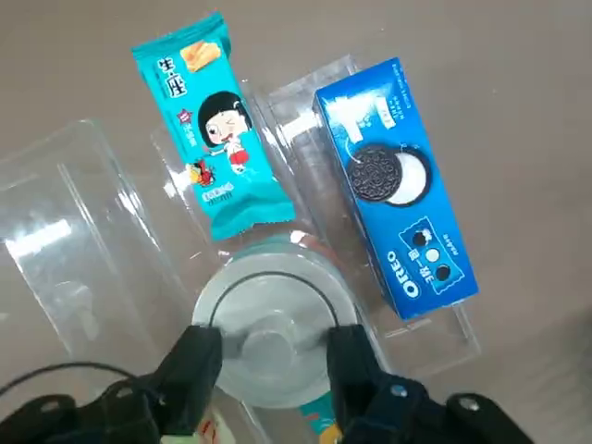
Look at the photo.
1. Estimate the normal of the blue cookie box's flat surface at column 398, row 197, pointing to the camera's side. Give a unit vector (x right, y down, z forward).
[-0.03, 0.12, -0.99]
